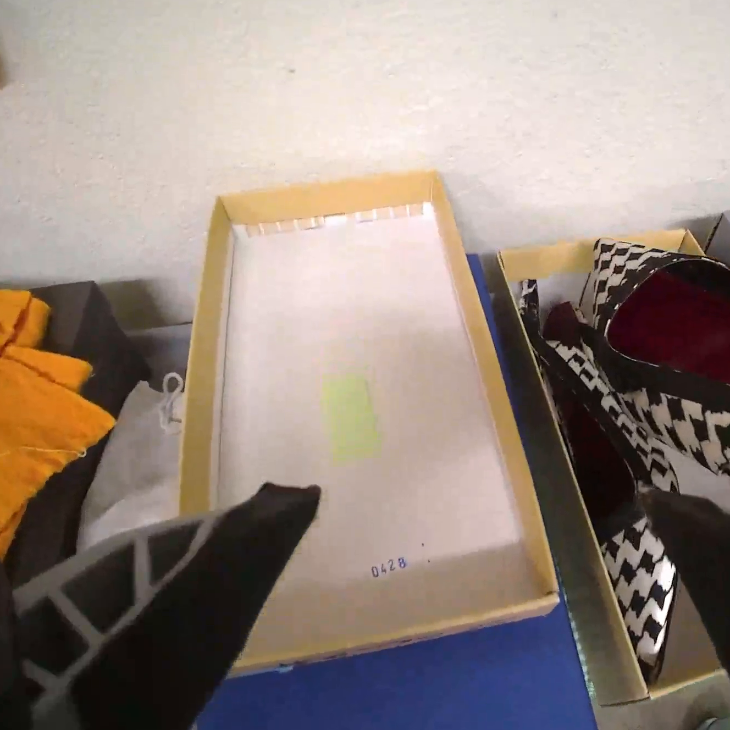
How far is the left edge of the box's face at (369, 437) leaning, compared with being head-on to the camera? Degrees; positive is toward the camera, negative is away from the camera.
-11
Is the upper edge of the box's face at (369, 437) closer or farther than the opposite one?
Farther
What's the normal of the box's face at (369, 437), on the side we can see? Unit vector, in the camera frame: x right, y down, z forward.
(-0.17, -0.57, -0.80)
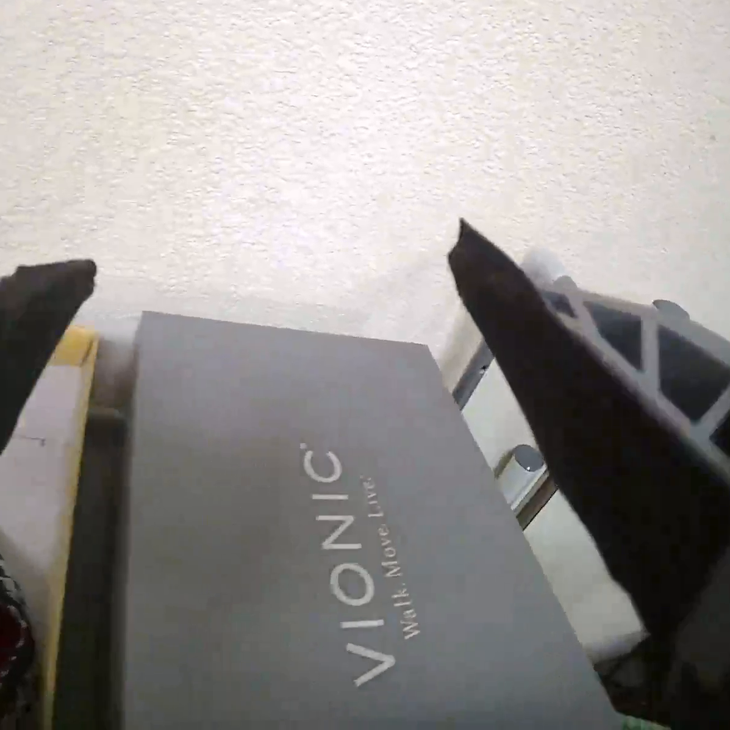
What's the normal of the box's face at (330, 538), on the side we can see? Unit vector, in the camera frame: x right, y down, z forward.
(0.33, -0.72, -0.60)
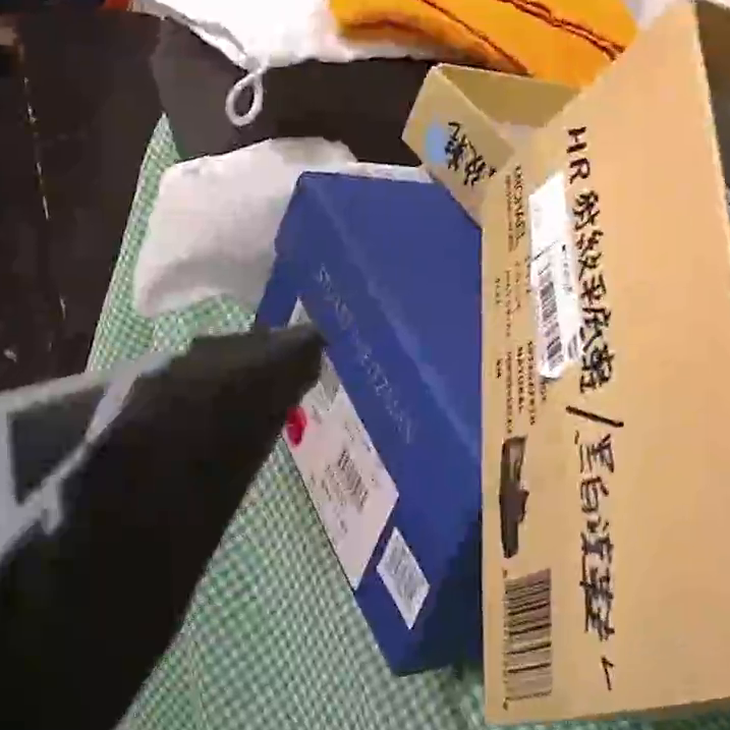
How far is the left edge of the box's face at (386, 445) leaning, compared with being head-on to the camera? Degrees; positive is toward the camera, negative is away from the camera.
-61
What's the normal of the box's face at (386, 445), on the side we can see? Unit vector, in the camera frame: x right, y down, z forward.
(-0.88, 0.04, -0.47)
